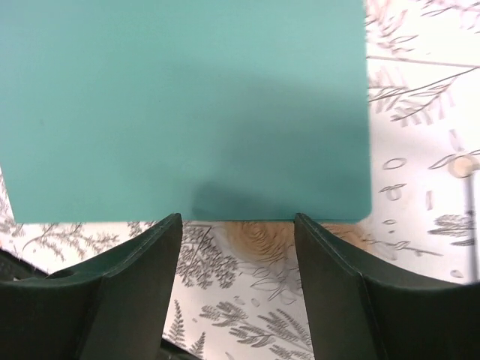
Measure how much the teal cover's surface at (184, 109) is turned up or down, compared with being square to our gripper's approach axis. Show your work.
Normal (right, down, forward): x=-0.37, y=0.22, z=-0.90
Fingers: x=0.01, y=-0.76, z=0.65
Result: Up by 36 degrees.
